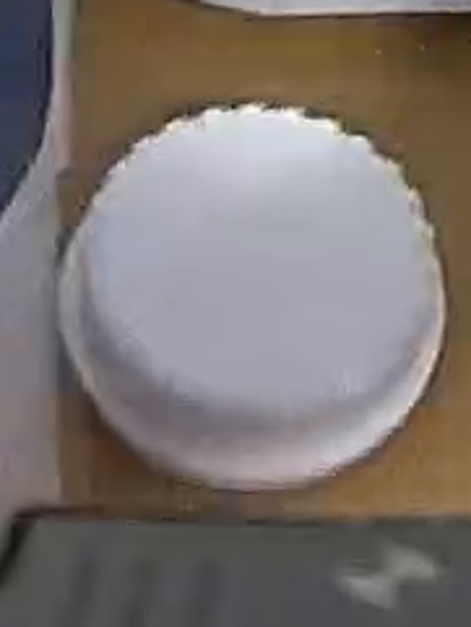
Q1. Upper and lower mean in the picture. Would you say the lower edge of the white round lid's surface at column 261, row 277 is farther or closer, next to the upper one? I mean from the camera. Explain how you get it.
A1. Normal (right, down, forward): (0.06, -0.37, -0.93)
Result: Closer.

